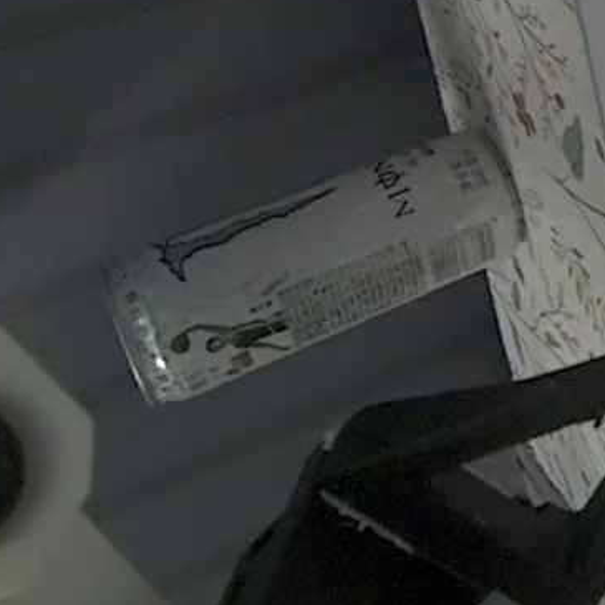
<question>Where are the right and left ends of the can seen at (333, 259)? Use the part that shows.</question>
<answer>(513, 182) and (123, 348)</answer>
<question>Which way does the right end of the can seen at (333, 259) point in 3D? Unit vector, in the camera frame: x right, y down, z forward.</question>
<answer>(0.92, -0.39, 0.07)</answer>
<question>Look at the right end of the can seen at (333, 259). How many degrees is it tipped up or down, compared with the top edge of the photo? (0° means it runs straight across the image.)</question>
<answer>up by 23°</answer>
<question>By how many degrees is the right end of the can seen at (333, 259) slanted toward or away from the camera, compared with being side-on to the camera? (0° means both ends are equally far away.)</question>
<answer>away by 6°</answer>
